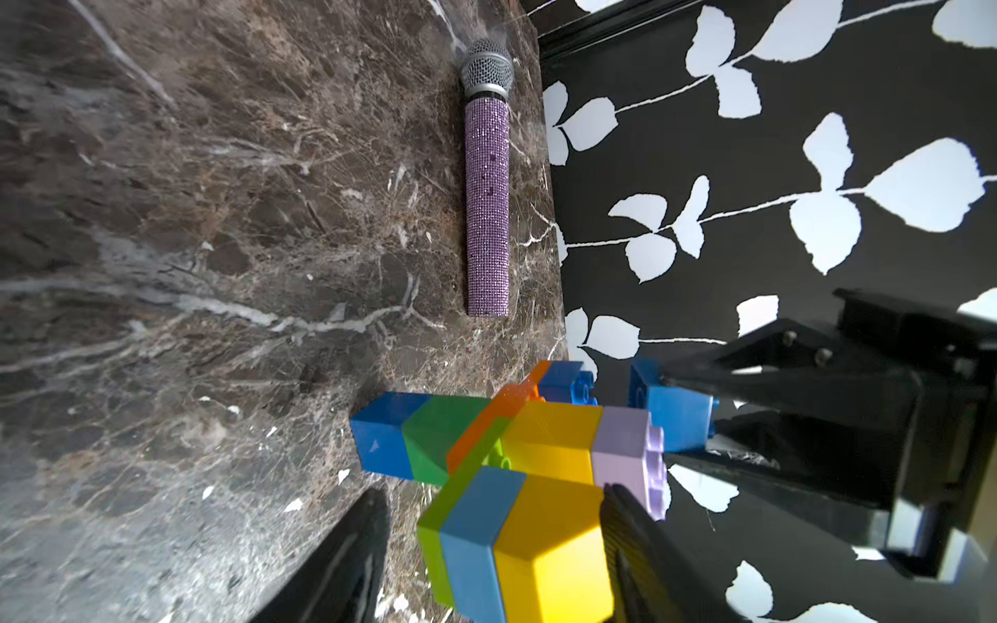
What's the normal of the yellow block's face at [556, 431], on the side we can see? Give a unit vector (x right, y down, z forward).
[-0.19, -0.94, -0.29]
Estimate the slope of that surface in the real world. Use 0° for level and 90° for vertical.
89°
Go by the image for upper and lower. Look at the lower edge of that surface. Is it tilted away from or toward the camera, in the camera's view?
Toward the camera
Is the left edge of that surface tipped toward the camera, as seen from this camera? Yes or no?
No
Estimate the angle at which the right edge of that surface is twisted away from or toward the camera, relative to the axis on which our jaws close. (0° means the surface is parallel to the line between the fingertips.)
11° toward the camera
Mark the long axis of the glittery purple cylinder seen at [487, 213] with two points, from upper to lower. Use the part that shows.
[485, 97] and [488, 316]
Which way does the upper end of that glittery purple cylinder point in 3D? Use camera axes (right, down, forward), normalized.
[-0.01, -1.00, 0.00]
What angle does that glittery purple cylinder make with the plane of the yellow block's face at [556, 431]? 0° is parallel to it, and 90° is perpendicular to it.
70°
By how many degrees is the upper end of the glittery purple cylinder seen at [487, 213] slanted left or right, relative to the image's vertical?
1° left
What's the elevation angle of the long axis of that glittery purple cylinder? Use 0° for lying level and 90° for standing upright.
3°
